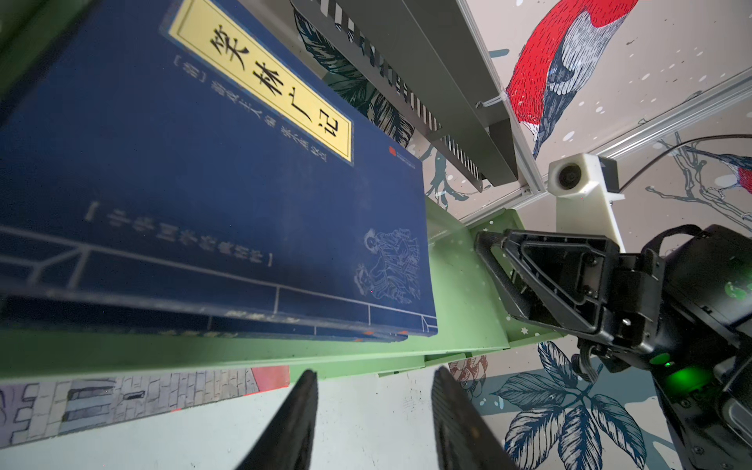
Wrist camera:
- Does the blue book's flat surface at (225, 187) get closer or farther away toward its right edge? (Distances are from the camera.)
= farther away
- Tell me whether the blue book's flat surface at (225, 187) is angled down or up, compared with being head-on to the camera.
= up
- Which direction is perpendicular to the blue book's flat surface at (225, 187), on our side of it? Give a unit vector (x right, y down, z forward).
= (0.75, -0.32, -0.58)
